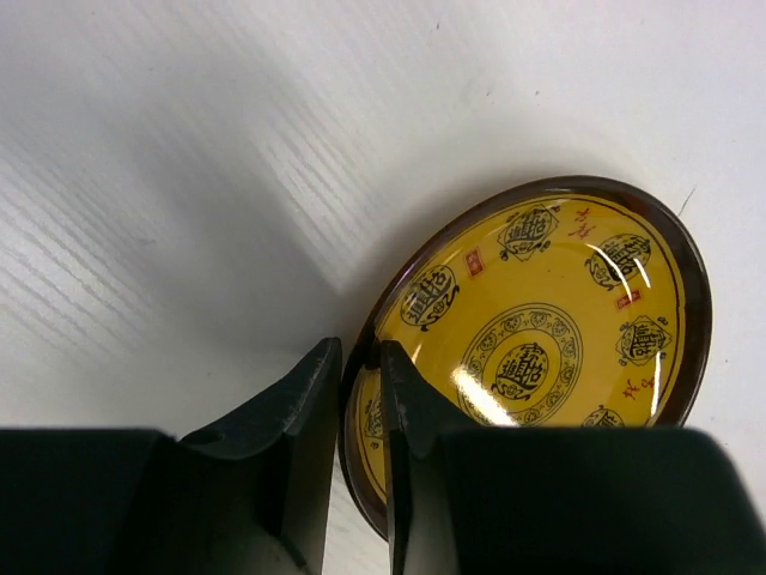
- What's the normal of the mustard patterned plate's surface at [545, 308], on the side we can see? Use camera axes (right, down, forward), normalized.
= x=0.29, y=0.29, z=-0.91
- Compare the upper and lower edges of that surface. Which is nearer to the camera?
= the upper edge
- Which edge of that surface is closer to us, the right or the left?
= the left edge
